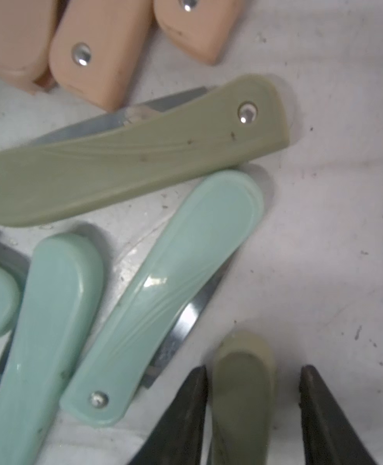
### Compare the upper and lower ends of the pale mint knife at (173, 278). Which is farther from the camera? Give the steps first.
Ends: lower (74, 417); upper (247, 175)
Axis, upper to lower (right, down, forward): x=-0.58, y=0.78, z=0.22
Result: the lower end

